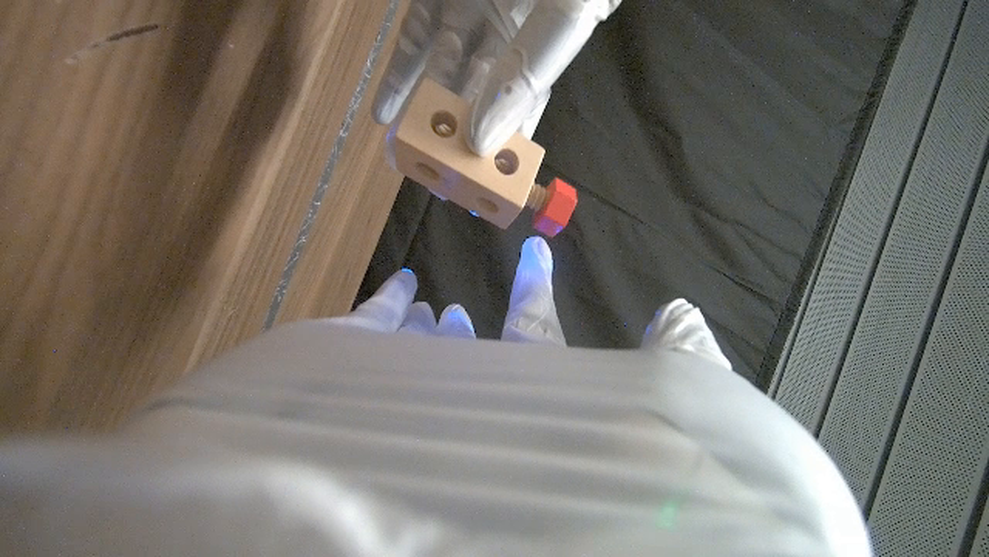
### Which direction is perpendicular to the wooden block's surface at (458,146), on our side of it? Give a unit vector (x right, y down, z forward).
x=0.24, y=-0.18, z=-0.95

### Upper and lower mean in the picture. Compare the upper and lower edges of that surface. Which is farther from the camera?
the upper edge

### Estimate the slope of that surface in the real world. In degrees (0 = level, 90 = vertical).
86°

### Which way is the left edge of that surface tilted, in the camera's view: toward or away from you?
toward me

